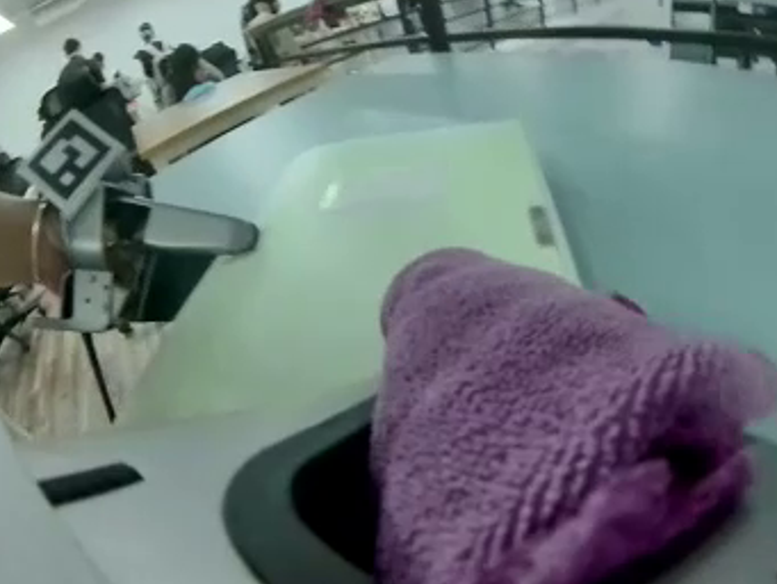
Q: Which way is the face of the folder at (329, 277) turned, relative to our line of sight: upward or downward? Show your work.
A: Normal (right, down, forward): (-0.32, -0.62, -0.72)
Result: upward
